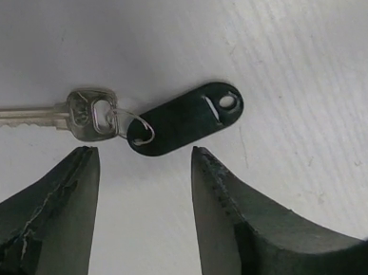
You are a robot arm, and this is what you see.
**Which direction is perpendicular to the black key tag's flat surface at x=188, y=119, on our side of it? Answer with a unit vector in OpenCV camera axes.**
[0.05, 0.61, -0.79]

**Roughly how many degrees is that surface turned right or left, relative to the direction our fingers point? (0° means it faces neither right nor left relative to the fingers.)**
Left by 1°.

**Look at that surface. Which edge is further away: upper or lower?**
Lower.

